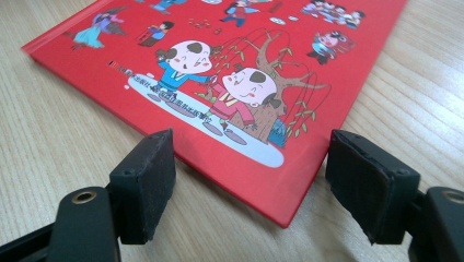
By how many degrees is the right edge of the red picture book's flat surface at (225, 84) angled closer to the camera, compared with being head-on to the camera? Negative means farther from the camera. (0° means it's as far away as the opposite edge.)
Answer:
4
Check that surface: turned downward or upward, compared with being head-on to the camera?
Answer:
Upward.
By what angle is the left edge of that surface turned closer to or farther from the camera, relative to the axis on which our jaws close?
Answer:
3° farther from the camera.
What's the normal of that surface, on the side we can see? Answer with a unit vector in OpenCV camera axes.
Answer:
x=-0.04, y=-0.49, z=-0.87
